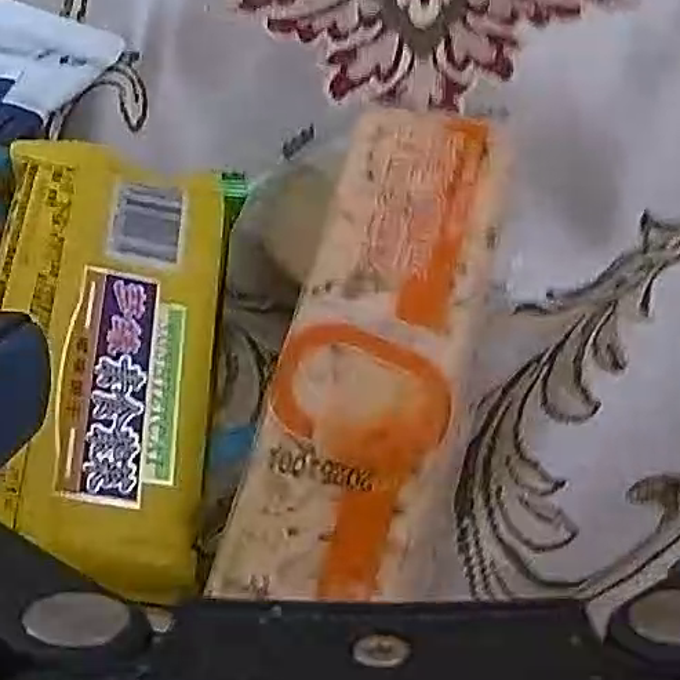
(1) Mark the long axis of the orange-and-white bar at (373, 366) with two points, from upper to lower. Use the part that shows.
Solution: (436, 109) and (308, 621)
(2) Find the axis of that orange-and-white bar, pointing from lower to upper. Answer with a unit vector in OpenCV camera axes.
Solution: x=0.23, y=-0.87, z=0.44
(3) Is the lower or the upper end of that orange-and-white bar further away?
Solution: the upper end
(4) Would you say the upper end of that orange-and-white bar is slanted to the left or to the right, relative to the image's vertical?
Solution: to the right
